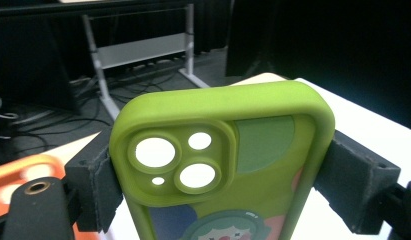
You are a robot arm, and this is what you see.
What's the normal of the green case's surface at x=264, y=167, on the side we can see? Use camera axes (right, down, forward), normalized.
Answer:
(0.13, 0.52, -0.85)
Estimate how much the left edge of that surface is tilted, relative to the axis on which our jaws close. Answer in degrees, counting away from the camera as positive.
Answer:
-6
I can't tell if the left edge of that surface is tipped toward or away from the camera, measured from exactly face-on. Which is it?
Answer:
Toward the camera
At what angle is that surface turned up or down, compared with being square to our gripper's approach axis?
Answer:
Down by 14 degrees
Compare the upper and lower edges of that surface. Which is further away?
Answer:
The lower edge
